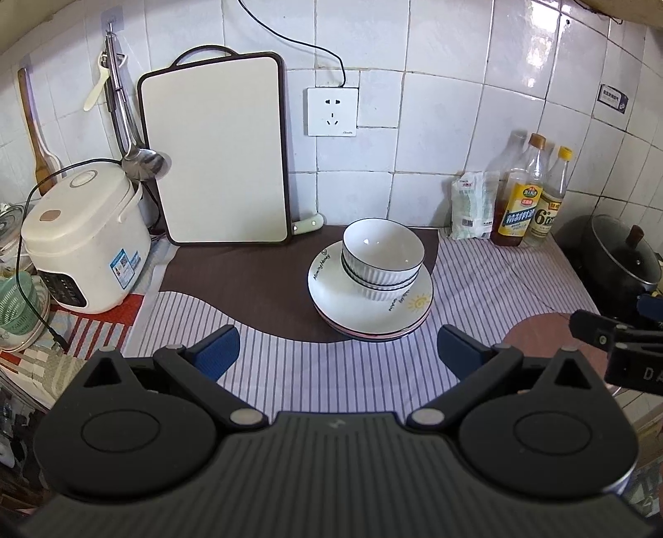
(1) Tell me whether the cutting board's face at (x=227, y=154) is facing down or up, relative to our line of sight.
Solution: down
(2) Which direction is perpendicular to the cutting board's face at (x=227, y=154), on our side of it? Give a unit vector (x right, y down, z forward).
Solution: (0.05, 0.62, -0.78)
